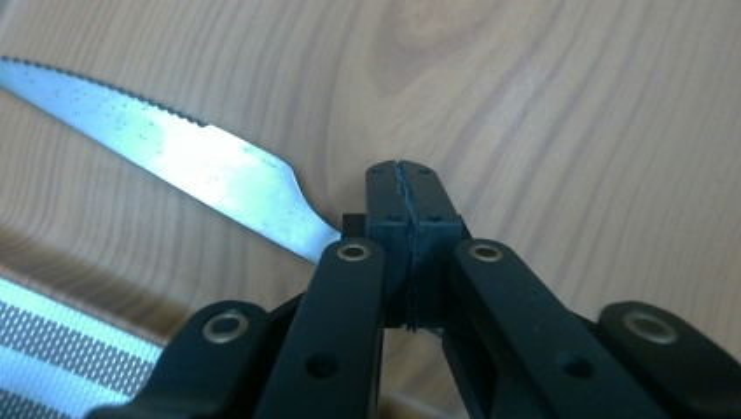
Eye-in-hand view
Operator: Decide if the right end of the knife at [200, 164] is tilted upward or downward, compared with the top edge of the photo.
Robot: Down.
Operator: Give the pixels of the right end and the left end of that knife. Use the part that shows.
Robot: [336, 240] and [3, 55]
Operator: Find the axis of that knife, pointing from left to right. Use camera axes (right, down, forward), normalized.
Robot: [0.87, 0.49, 0.02]
